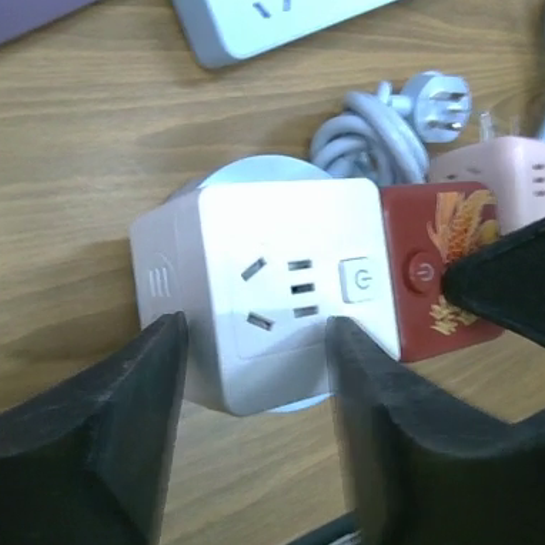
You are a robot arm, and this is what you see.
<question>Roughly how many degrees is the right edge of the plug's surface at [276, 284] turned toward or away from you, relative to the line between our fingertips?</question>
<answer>Away by 27°</answer>
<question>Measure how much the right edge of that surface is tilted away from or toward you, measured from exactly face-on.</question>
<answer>Away by 26°</answer>
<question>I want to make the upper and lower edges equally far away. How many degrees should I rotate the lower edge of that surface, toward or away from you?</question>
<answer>Turn it away from me by 2°</answer>
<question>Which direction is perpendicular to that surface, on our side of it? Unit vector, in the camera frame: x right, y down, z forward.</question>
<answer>x=0.44, y=-0.04, z=-0.90</answer>
